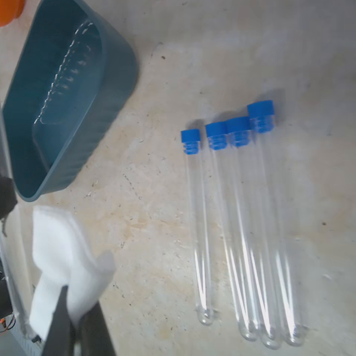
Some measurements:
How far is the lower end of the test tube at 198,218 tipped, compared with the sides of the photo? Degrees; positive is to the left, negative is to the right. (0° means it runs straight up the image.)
-4
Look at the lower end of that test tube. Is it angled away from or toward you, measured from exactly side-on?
away
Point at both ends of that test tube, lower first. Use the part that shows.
206,325 and 191,129
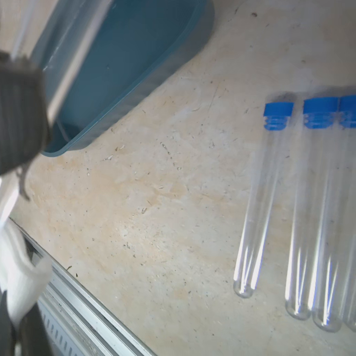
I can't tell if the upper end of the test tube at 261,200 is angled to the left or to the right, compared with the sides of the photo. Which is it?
right
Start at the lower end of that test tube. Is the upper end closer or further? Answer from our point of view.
closer
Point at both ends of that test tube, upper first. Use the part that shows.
283,102 and 240,296
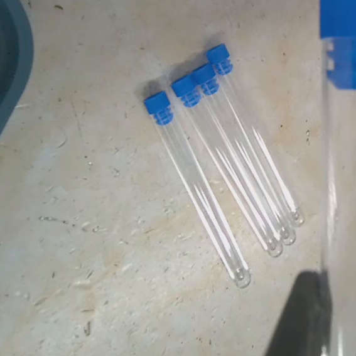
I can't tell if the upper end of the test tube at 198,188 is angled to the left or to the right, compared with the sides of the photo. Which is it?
left
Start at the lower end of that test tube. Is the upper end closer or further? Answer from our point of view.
closer
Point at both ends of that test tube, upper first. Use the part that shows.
152,95 and 246,285
